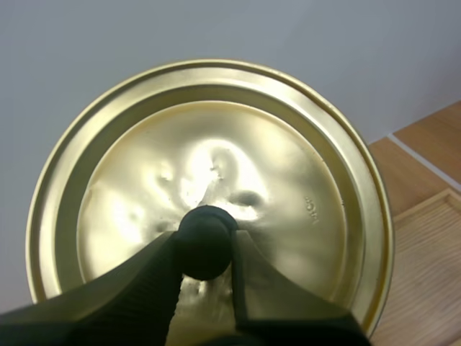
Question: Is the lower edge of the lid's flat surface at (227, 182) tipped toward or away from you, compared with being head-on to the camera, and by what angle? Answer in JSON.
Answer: {"direction": "toward", "degrees": 6}

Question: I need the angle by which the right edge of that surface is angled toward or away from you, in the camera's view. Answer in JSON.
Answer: {"direction": "toward", "degrees": 3}

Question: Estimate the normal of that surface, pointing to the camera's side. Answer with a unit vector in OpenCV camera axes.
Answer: [-0.04, -0.13, -0.99]

